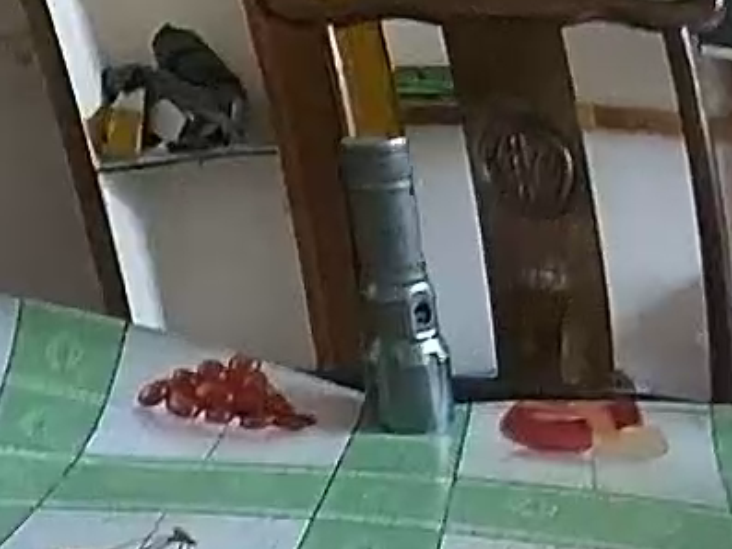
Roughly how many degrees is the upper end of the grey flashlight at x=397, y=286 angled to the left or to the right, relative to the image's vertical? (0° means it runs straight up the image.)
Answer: 8 deg left.
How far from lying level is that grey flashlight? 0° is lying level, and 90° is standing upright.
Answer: 87 deg.
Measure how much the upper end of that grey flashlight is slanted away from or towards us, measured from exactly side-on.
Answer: 11 deg towards.
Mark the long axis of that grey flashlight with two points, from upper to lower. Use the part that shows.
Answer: x=370, y=137 and x=415, y=437
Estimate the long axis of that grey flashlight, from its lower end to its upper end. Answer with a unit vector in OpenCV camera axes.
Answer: [-0.10, -0.98, -0.18]
